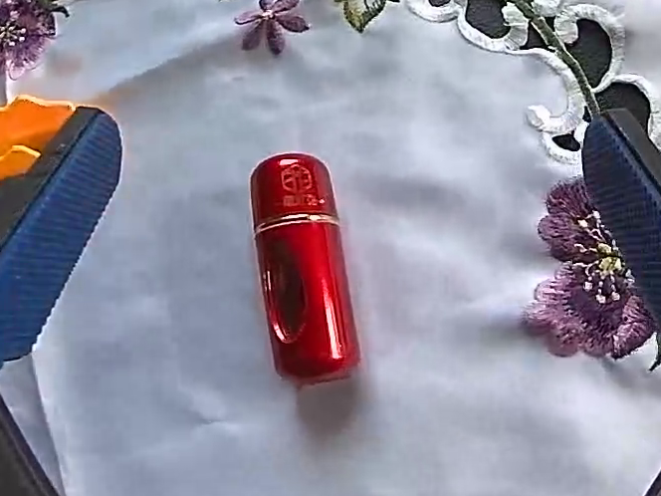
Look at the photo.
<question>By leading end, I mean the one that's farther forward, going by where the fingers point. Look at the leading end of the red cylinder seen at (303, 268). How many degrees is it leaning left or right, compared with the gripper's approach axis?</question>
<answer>9 degrees left</answer>
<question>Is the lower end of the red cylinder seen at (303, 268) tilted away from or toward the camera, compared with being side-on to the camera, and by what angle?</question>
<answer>12 degrees toward</answer>
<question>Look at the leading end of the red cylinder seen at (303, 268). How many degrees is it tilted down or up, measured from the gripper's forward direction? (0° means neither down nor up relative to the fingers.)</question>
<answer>33 degrees up</answer>
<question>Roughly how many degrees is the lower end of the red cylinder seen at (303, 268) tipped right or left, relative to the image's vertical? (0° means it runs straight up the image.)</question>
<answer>7 degrees right</answer>
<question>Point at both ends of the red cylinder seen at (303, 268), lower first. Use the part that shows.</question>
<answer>(318, 382) and (290, 153)</answer>
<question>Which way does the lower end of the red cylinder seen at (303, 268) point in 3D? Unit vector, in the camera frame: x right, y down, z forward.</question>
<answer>(0.12, 0.96, -0.24)</answer>
